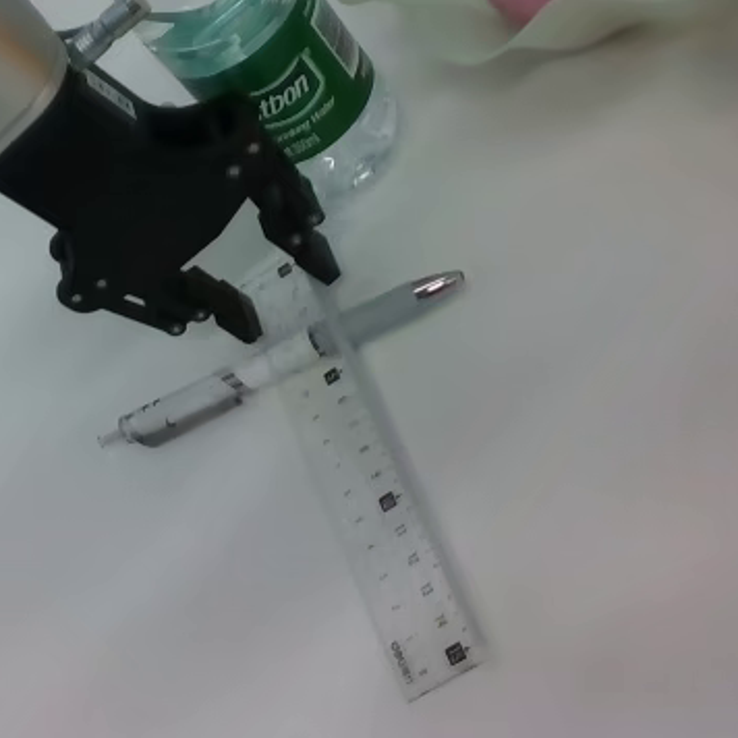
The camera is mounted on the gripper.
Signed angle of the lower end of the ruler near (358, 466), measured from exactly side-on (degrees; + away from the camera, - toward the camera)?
-37
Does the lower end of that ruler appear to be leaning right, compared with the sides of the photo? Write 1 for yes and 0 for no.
1
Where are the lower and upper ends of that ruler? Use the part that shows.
(439, 689) and (284, 260)
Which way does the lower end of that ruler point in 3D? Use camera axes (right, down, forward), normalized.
(0.28, 0.72, -0.63)
